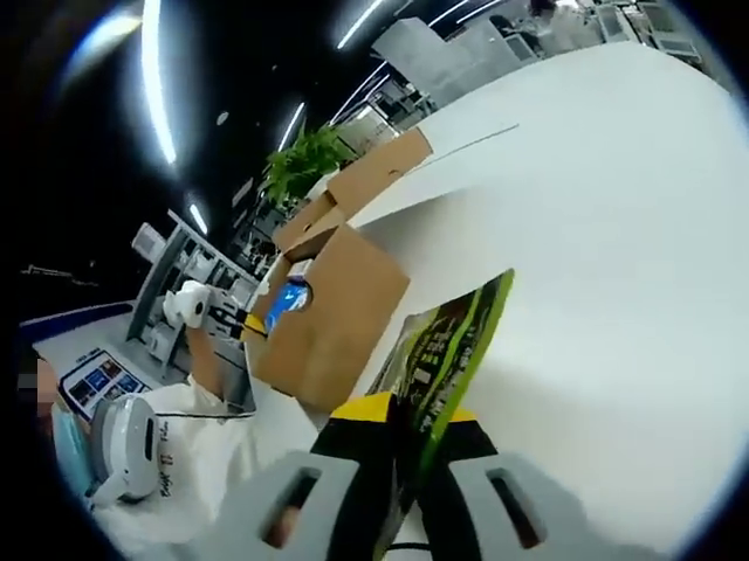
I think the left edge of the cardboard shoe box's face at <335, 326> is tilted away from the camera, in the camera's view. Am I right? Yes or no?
no

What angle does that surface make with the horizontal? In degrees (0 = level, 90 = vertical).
90 deg

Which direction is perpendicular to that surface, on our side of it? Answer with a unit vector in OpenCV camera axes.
(0.52, 0.01, -0.86)

